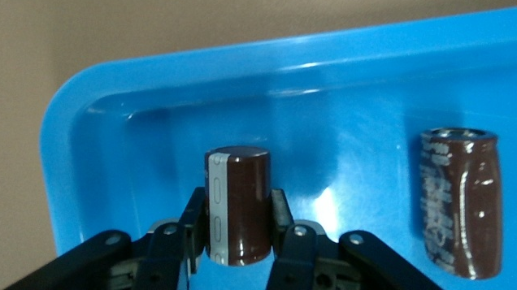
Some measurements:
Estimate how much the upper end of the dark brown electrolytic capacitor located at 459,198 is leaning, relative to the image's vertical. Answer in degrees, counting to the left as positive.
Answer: 3
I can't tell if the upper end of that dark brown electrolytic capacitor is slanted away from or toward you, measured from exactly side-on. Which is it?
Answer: toward
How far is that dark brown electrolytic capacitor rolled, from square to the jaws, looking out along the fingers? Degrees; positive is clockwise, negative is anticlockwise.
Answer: -4
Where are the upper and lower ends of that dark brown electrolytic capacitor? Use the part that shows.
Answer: 456,127 and 464,277
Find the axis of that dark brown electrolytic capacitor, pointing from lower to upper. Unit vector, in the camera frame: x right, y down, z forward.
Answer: [-0.10, -0.97, -0.21]
